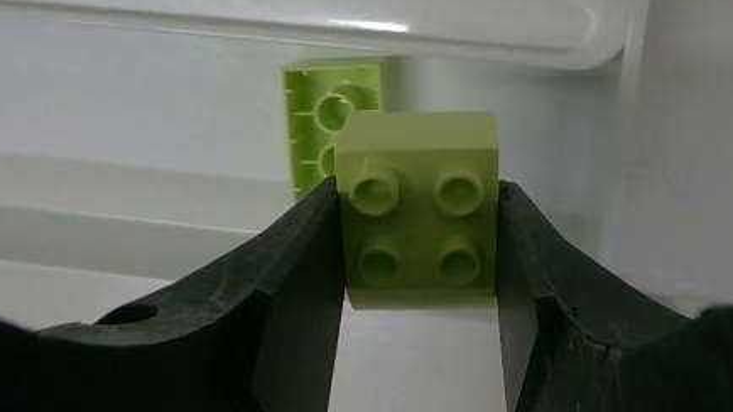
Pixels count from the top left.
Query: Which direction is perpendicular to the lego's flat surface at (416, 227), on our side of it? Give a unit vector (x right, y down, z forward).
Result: (-0.10, 0.43, -0.90)
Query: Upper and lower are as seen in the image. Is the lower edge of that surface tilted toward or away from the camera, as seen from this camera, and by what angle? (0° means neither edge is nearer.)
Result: Away by 27 degrees.
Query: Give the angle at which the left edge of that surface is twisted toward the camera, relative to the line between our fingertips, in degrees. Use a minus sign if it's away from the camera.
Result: 1
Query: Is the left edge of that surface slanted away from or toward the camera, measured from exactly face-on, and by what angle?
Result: Away by 2 degrees.
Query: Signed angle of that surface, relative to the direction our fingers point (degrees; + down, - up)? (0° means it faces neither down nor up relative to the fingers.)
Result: -33
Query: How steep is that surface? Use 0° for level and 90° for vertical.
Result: 7 degrees.
